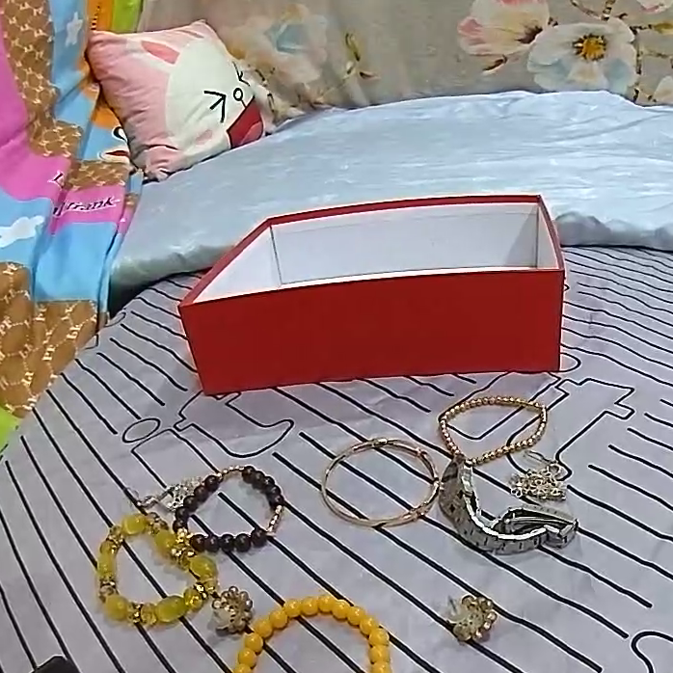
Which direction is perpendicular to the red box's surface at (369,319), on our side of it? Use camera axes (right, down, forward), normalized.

[-0.19, 0.48, -0.85]

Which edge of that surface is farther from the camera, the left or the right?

The left edge.

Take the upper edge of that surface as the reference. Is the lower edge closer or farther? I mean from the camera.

Farther.

